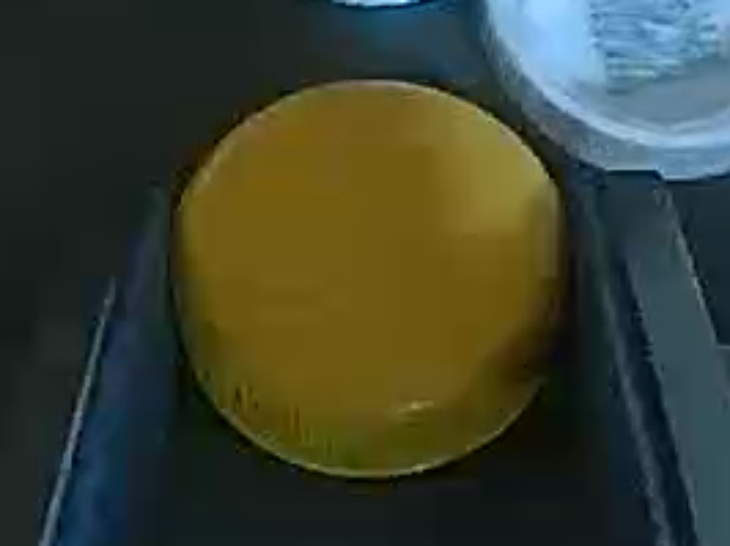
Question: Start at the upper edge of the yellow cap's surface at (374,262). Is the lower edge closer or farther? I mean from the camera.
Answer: Closer.

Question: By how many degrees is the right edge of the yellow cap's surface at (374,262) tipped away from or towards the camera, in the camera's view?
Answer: Away by 1°.

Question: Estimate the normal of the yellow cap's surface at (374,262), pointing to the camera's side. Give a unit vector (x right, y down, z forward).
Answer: [0.01, -0.36, -0.93]

